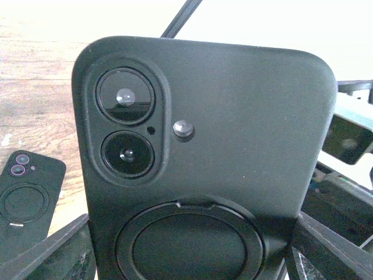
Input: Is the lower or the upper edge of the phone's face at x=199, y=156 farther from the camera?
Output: The lower edge
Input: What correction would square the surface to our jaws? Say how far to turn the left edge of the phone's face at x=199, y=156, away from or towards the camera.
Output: 0 degrees
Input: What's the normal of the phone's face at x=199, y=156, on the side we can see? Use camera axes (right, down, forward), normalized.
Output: [-0.01, 0.31, -0.95]
